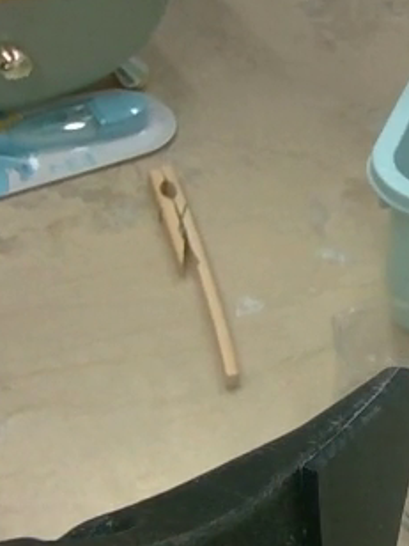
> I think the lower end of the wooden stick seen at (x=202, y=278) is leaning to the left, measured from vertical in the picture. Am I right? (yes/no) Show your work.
Ends: lower (x=244, y=384); upper (x=159, y=167)
Result: No.
